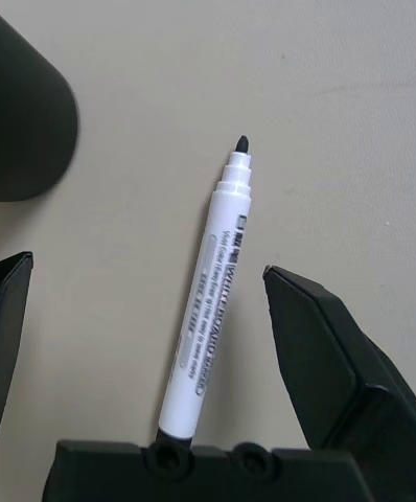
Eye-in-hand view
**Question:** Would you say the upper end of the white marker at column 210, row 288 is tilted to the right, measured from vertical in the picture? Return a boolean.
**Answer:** True

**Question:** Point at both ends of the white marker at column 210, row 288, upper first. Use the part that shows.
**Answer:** column 246, row 136 and column 173, row 441

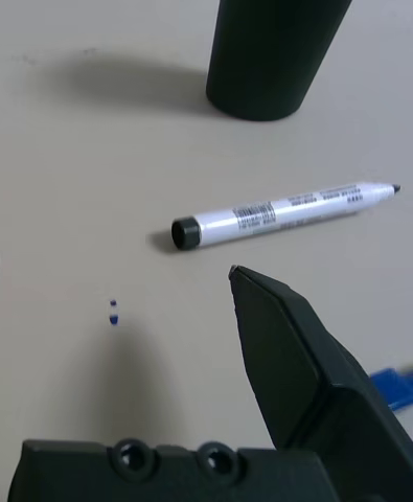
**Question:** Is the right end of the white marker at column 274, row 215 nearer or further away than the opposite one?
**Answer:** Further away

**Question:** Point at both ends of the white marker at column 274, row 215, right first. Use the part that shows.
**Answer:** column 400, row 189 and column 172, row 237

